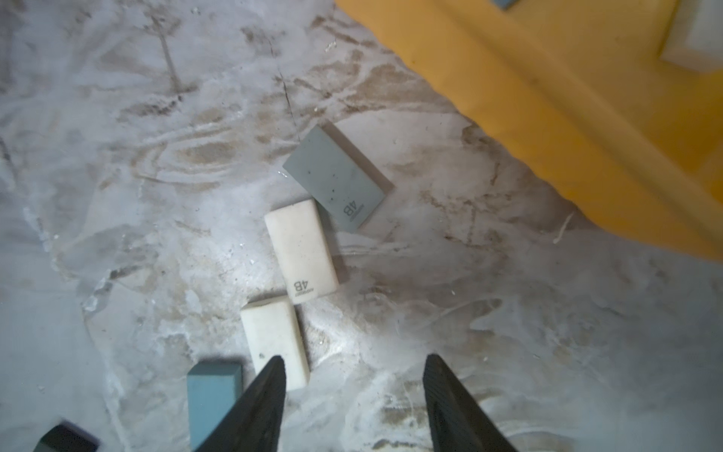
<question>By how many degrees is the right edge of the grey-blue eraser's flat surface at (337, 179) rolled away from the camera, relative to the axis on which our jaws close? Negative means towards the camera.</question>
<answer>-1</answer>
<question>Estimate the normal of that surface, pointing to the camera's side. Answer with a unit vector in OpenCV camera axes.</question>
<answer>[0.00, 0.14, -0.99]</answer>
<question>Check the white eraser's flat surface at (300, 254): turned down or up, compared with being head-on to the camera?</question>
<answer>down</answer>
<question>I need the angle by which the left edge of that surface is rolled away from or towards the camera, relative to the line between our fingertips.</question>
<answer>0°</answer>
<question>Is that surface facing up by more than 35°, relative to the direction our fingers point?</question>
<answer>no</answer>
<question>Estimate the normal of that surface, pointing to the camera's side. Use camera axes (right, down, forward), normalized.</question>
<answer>[0.01, 0.11, -0.99]</answer>
